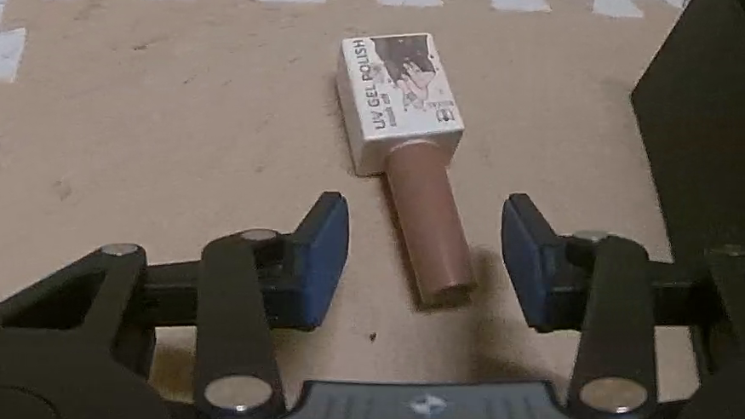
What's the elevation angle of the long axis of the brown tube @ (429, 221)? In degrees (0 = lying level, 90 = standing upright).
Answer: 5°
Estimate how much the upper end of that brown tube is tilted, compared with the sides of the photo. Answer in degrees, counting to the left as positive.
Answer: 17
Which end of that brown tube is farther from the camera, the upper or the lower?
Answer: upper
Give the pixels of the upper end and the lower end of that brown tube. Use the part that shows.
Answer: (406, 142) and (453, 299)
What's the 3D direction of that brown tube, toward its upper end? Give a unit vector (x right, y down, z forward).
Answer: x=-0.23, y=-0.91, z=0.33
